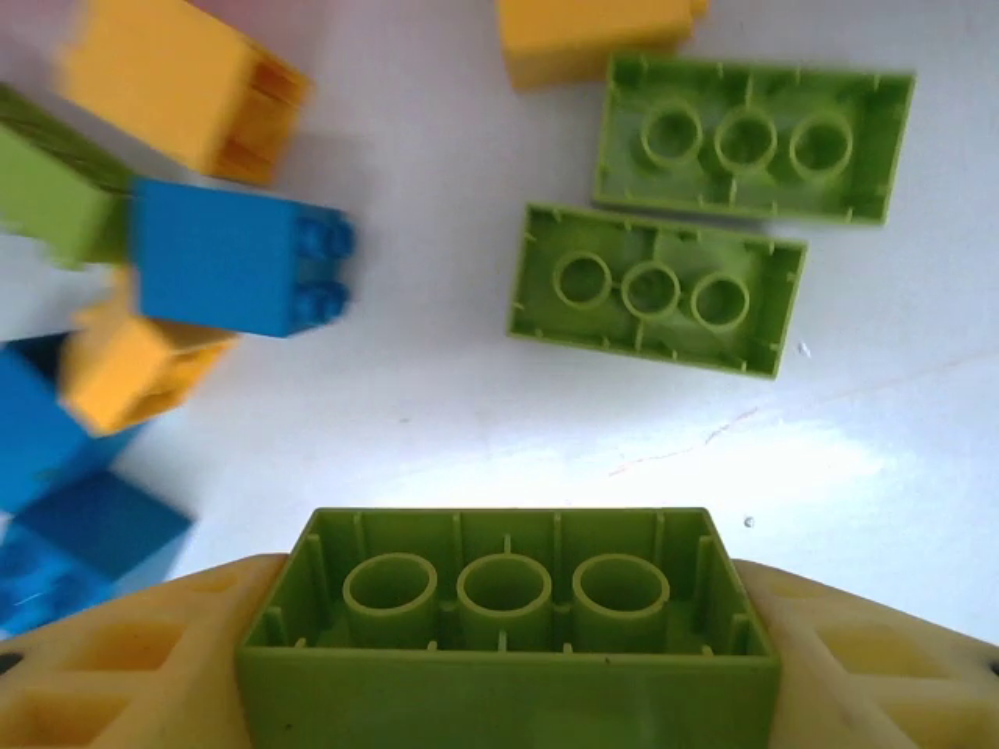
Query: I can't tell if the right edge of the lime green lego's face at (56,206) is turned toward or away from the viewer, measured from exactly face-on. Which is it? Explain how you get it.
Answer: Normal (right, down, forward): [-0.09, 0.22, -0.97]
Result: toward the viewer
